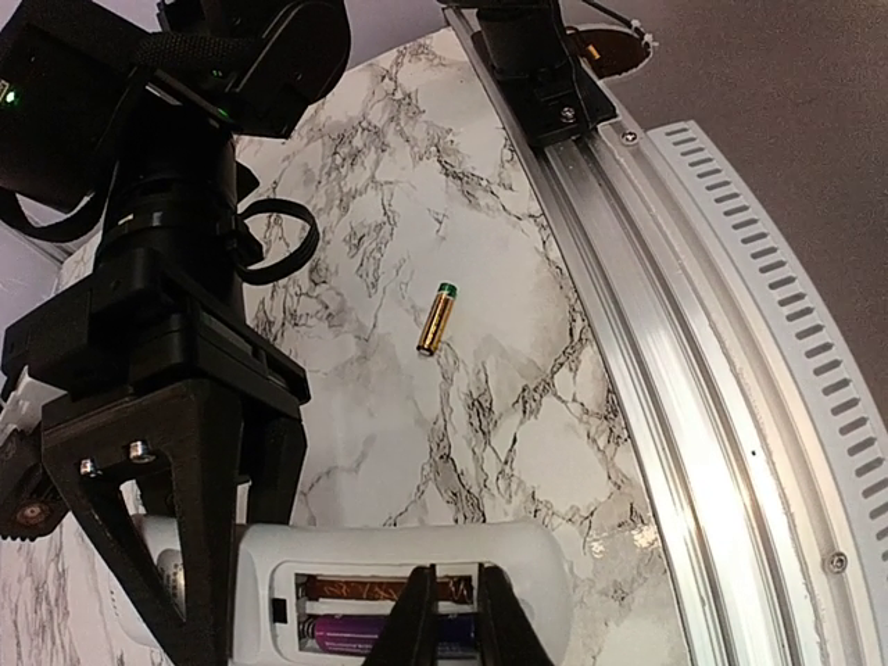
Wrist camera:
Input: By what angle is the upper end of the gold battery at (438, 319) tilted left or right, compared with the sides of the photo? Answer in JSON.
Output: {"direction": "right", "degrees": 21}
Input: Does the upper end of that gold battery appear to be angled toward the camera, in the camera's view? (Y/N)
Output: N
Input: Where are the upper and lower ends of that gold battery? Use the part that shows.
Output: (451, 284) and (424, 354)
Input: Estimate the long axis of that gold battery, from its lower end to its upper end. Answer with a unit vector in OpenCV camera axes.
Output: (0.34, -0.89, 0.29)
